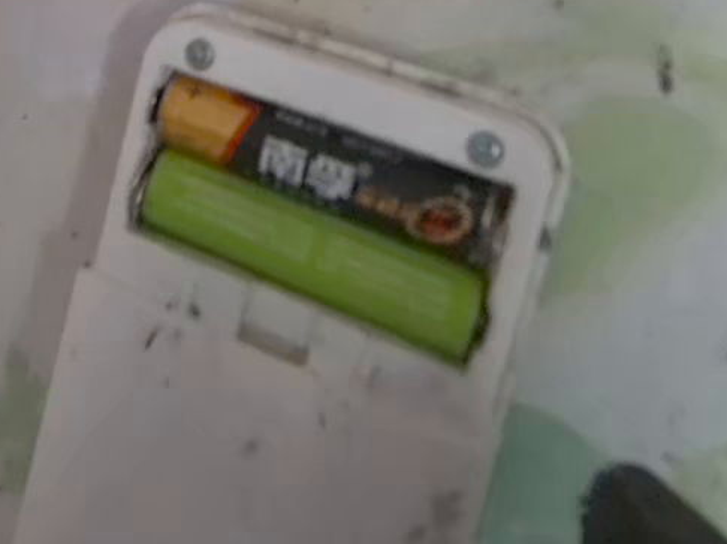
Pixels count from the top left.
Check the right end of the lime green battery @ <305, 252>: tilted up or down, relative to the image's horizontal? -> Down.
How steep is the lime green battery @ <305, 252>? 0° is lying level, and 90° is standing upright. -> 1 degree.
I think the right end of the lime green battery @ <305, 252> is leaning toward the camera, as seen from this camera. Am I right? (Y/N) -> Y
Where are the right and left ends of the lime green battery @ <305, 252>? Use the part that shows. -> <480, 331> and <145, 181>
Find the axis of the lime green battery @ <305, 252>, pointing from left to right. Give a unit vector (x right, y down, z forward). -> (0.93, 0.36, -0.10)
